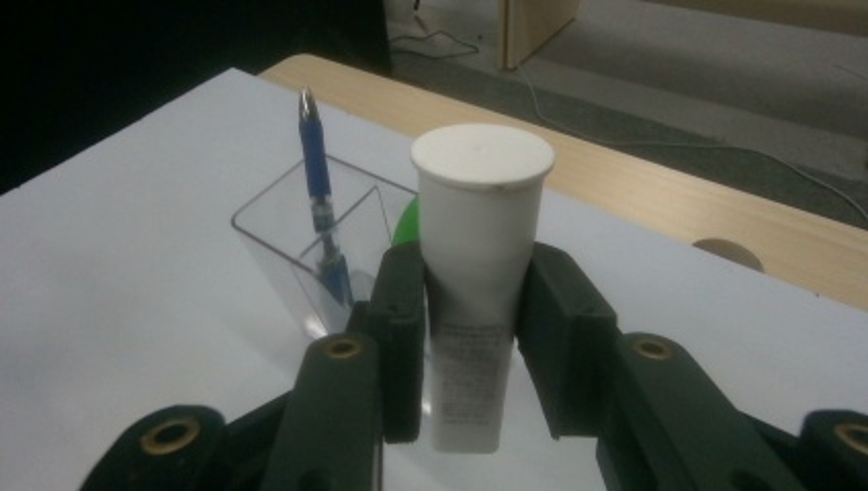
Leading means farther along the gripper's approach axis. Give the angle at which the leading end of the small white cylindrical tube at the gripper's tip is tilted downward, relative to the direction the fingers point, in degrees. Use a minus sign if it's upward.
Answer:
70
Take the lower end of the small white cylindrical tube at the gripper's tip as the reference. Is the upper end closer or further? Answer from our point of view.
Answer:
closer
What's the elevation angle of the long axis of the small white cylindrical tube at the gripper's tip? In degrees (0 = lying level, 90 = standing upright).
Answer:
78 degrees
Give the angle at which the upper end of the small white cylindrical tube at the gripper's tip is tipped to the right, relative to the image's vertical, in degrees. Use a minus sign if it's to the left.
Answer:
5
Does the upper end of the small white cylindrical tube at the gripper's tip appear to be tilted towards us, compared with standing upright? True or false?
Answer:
false
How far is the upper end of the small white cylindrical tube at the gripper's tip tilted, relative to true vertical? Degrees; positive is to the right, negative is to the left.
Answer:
5
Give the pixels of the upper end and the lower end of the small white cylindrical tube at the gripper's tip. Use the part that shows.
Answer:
(488, 126) and (462, 453)
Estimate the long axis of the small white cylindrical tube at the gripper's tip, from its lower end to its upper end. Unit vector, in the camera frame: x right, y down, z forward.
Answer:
x=0.00, y=-0.79, z=-0.61
